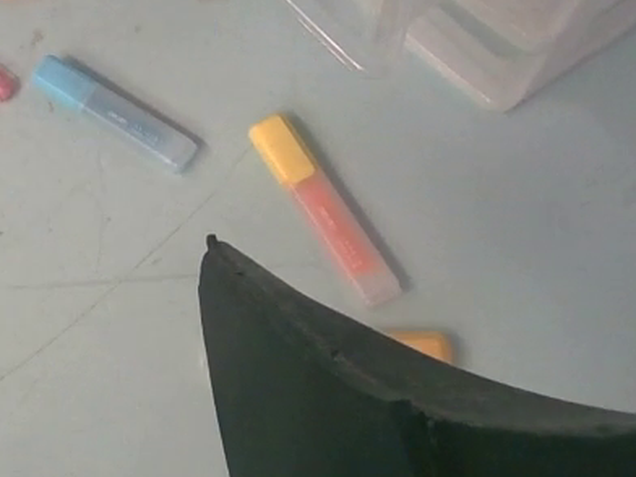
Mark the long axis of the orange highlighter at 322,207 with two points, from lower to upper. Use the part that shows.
389,300 and 260,121

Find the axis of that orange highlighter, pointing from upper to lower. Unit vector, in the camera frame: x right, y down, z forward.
x=0.54, y=0.83, z=-0.16

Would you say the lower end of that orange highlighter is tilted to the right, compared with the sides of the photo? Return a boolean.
true

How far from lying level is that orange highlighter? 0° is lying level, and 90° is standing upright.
3°

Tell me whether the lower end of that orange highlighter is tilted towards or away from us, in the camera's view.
towards

